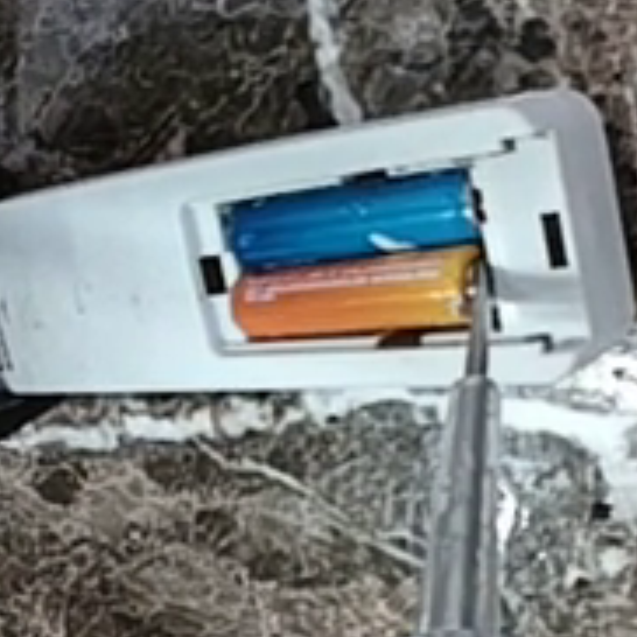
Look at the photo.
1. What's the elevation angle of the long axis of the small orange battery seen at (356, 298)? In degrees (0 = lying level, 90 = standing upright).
1 deg
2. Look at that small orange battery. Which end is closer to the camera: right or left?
The right end
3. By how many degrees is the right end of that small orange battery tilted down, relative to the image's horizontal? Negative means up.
-6
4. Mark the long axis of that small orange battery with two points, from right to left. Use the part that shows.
(480, 286) and (232, 311)
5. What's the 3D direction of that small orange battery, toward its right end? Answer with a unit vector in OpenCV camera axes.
x=0.79, y=-0.07, z=-0.61
